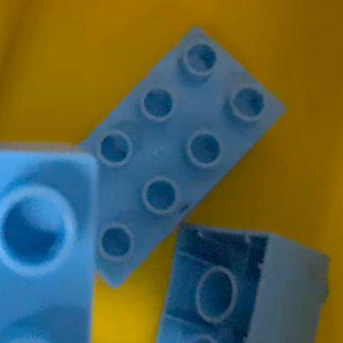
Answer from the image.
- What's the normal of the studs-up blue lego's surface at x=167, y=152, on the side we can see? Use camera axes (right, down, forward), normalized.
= x=0.19, y=-0.16, z=-0.97
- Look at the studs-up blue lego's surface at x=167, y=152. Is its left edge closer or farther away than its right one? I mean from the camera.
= Closer
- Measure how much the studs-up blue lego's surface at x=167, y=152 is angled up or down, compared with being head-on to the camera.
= 11° up
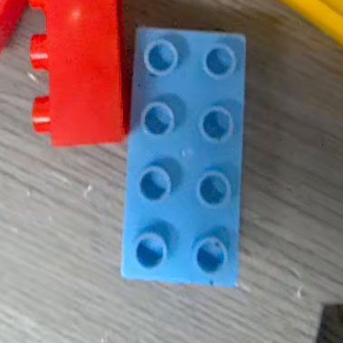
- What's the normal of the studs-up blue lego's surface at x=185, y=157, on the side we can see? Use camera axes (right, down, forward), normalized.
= x=0.02, y=0.12, z=-0.99
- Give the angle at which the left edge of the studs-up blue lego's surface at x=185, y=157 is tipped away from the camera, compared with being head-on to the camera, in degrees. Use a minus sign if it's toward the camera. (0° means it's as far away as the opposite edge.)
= -3
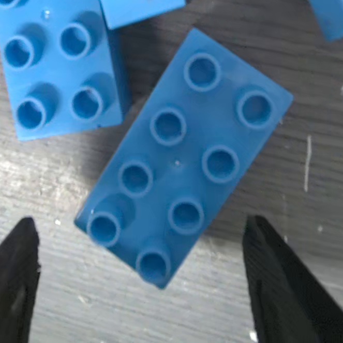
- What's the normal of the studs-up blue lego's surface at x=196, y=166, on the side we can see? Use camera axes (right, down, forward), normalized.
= x=-0.08, y=0.34, z=-0.94
